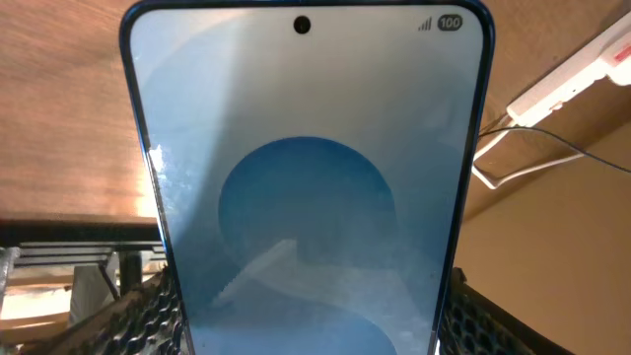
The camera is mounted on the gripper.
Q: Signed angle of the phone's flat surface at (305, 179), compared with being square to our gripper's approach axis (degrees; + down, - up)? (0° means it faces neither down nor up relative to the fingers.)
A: -7
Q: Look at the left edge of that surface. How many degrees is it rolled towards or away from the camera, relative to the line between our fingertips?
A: 1° away
